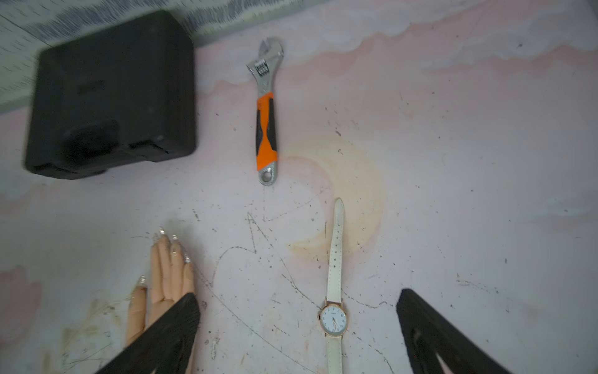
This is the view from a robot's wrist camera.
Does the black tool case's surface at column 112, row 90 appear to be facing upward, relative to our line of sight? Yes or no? Yes
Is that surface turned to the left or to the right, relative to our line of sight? Left
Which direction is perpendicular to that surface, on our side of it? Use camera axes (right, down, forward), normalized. [-0.17, -0.15, -0.97]
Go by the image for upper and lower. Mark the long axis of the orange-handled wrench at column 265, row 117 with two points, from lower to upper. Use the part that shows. column 267, row 185 and column 263, row 36
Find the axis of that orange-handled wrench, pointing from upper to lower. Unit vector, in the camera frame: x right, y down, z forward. [0.07, 0.98, -0.19]
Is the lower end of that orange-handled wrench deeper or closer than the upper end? Closer
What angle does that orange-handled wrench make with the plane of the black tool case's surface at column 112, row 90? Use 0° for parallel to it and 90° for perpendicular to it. 1°
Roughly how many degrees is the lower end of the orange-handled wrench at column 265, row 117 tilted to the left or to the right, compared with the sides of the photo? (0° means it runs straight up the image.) 2° right
